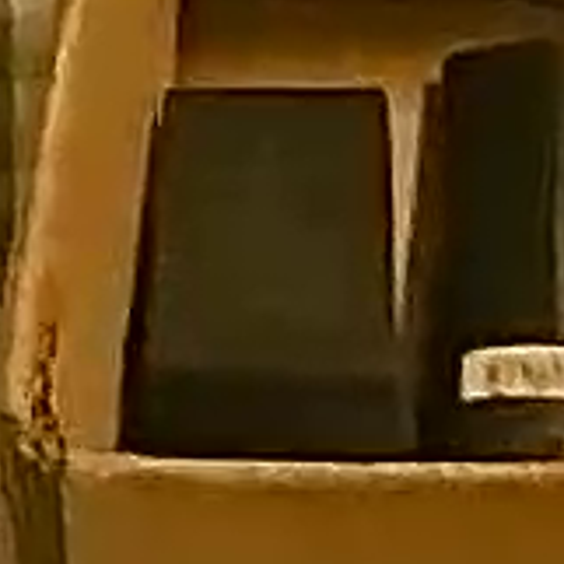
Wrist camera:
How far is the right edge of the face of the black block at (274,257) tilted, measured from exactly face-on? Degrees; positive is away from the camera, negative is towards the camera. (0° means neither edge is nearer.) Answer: 1
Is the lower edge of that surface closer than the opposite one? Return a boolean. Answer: True
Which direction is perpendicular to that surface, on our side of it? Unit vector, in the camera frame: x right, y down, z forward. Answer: [0.02, -0.64, -0.77]
